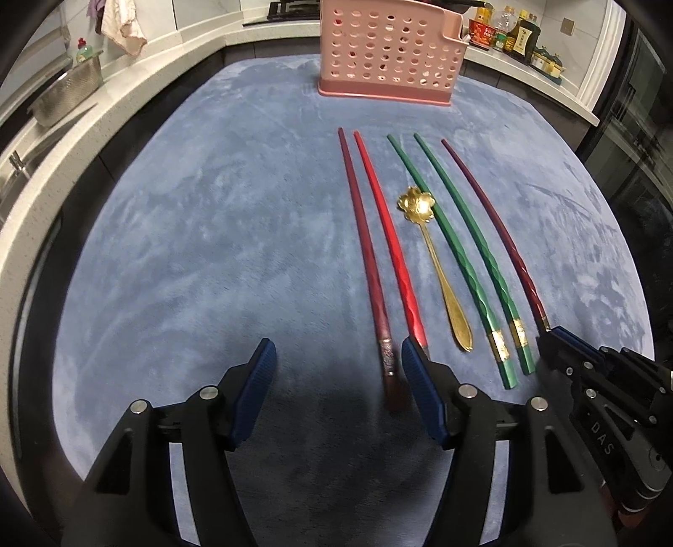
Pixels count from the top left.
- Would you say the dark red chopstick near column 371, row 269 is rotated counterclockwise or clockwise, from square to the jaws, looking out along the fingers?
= Counterclockwise.
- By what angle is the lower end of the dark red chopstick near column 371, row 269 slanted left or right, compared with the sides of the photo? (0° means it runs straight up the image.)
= Right by 11 degrees.
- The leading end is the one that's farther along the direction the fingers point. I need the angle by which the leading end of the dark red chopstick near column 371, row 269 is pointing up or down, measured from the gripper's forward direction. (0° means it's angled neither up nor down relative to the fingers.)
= Up by 48 degrees.
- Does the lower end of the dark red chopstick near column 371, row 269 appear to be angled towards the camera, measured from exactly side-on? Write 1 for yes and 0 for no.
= 1
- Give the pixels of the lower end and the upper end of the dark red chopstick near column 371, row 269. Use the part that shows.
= column 395, row 411 and column 339, row 128
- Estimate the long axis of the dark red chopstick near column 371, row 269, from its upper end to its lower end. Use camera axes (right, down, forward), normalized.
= (0.11, 0.89, -0.44)
